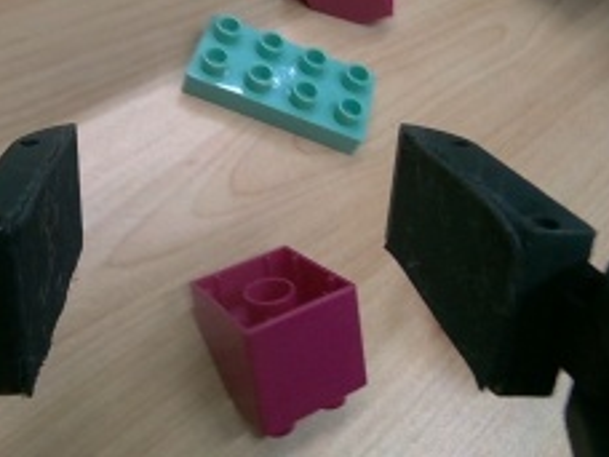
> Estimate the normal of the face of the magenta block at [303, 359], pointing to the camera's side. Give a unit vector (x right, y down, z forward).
[0.49, 0.31, -0.82]
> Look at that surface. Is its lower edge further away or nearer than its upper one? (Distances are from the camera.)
Further away
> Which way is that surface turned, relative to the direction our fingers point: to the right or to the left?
To the right
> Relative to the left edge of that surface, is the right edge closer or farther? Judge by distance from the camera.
Farther
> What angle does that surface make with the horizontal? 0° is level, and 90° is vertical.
43°
